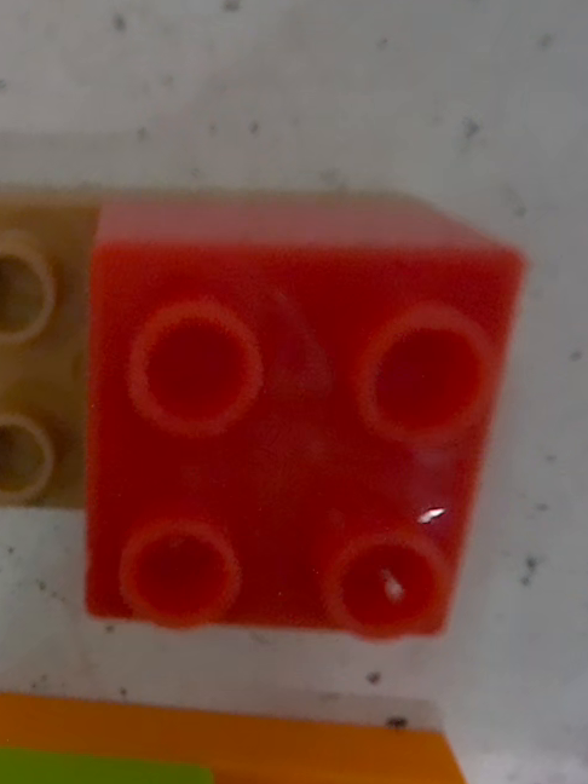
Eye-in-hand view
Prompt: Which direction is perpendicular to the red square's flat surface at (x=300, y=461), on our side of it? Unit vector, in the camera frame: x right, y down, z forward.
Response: (0.15, 0.27, -0.95)

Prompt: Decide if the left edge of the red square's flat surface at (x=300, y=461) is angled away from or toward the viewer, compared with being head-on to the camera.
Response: Toward the viewer.

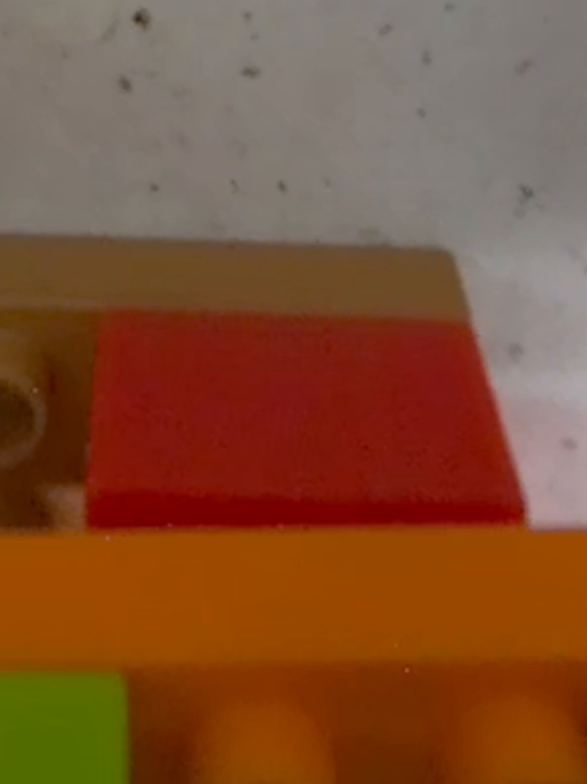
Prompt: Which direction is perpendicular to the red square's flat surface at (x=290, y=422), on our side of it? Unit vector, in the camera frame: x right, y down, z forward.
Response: (0.08, -0.75, -0.65)

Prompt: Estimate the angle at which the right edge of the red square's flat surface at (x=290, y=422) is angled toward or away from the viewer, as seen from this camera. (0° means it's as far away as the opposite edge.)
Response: 6 degrees away from the viewer.

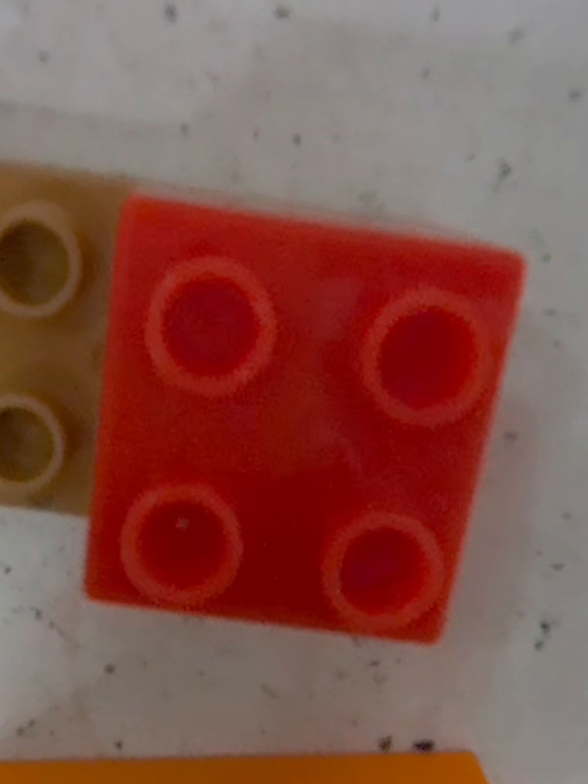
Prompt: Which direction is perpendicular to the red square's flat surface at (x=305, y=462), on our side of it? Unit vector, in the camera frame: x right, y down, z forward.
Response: (0.18, 0.18, -0.97)

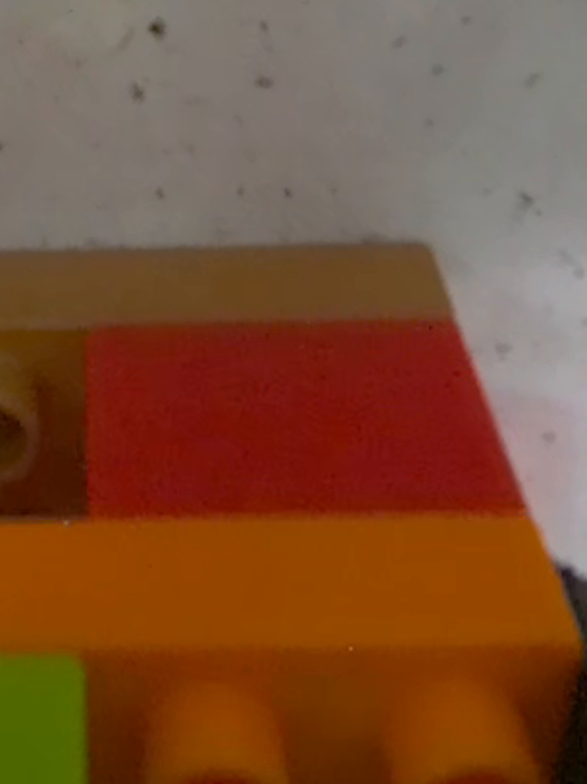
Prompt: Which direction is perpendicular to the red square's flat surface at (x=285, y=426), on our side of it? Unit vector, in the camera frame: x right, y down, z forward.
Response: (0.14, -0.64, -0.76)

